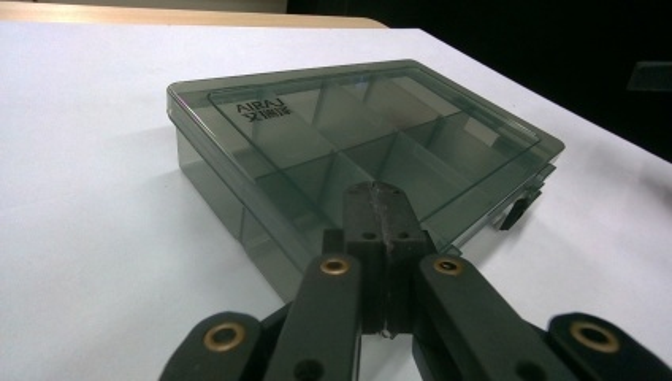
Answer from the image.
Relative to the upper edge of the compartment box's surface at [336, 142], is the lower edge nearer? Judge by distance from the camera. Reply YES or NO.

YES

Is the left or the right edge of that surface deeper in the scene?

the right edge

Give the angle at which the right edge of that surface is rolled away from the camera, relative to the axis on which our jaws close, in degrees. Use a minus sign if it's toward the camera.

14

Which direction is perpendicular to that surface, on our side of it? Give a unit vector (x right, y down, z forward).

[0.25, -0.74, -0.62]

